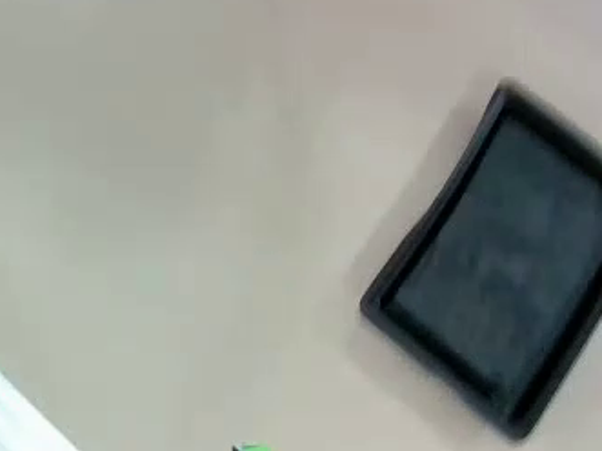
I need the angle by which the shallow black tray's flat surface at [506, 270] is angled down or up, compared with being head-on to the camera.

Up by 8°.

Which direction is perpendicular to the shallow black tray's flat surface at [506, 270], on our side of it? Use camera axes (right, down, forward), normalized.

(-0.01, -0.19, -0.98)

